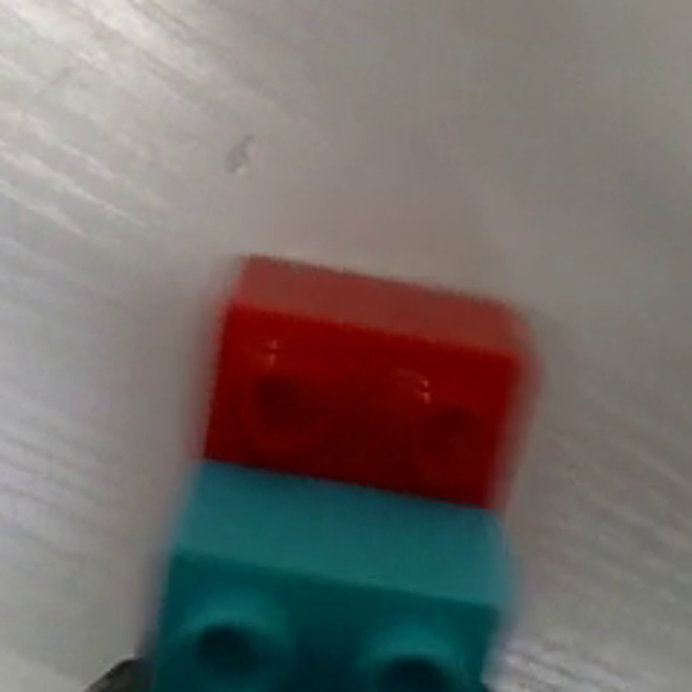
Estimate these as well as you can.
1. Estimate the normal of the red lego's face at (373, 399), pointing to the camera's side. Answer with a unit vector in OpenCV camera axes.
(-0.02, 0.27, -0.96)
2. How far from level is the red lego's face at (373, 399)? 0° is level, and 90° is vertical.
2 degrees
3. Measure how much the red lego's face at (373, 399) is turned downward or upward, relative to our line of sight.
down by 19 degrees
